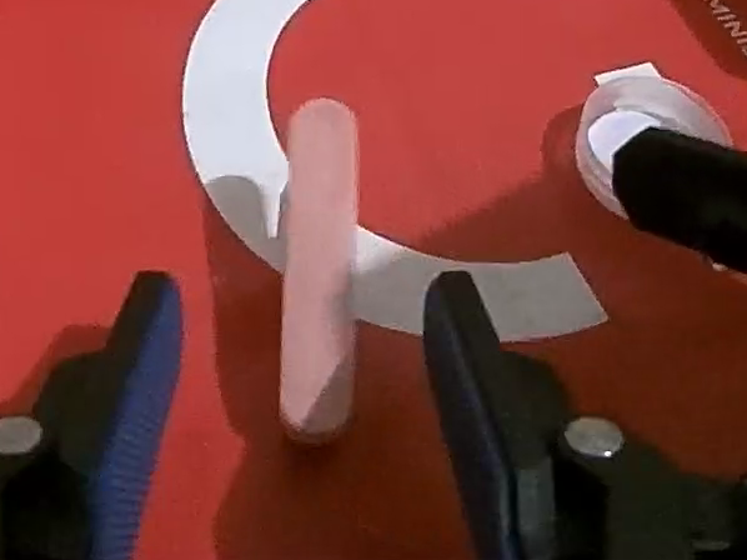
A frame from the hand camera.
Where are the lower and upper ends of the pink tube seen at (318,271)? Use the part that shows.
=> (309,443) and (326,99)
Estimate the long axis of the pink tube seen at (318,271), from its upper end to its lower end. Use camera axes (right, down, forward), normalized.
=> [-0.02, 0.97, -0.23]
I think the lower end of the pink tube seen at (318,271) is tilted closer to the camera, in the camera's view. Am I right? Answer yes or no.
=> Yes.
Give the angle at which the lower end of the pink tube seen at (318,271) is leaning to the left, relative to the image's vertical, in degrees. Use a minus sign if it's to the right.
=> 3
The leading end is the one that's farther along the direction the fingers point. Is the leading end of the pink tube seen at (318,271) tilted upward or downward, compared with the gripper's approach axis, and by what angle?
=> Up by 48 deg.
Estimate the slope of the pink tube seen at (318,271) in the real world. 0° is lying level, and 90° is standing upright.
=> 14 deg.
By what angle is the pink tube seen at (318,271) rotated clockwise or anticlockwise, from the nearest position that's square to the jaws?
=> Clockwise by 4 deg.
